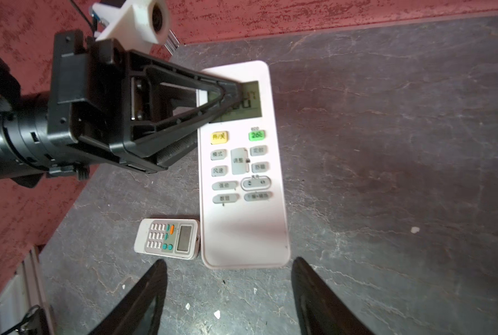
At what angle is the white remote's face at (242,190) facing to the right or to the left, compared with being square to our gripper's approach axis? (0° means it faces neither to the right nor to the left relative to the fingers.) 12° left
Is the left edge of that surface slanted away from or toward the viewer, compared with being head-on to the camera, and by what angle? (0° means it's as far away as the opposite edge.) 4° away
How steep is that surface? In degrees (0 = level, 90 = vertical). 24°
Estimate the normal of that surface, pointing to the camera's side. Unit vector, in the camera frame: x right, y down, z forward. x=-0.04, y=-0.19, z=-0.98
